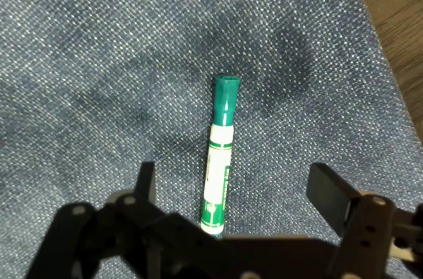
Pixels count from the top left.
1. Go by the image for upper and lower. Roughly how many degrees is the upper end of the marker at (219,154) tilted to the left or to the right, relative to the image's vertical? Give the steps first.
Ends: upper (228,75); lower (210,234)
Result: 6 degrees to the right.
